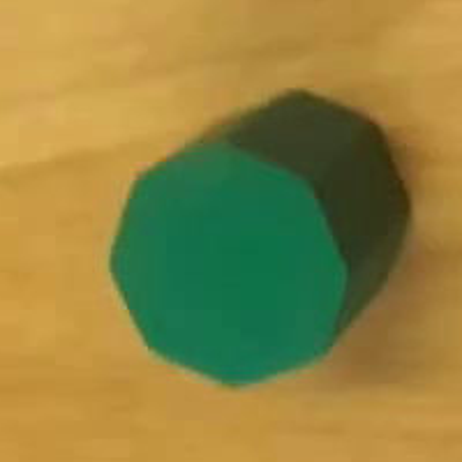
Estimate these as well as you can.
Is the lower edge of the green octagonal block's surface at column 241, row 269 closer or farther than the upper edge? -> farther
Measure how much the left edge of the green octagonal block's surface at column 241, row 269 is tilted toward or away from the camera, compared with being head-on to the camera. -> 20° away
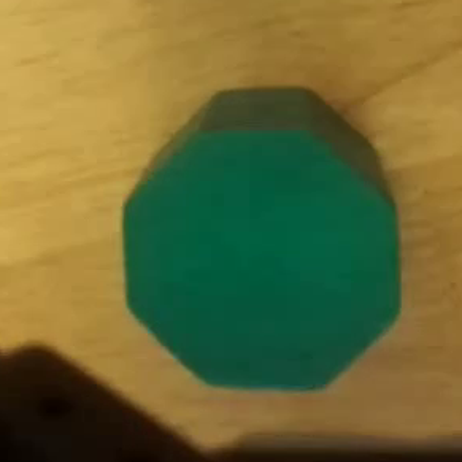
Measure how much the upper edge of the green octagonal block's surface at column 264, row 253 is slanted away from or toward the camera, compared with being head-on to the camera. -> 17° toward
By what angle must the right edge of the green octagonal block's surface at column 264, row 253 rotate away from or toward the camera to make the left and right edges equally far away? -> turn it 5° away from the camera
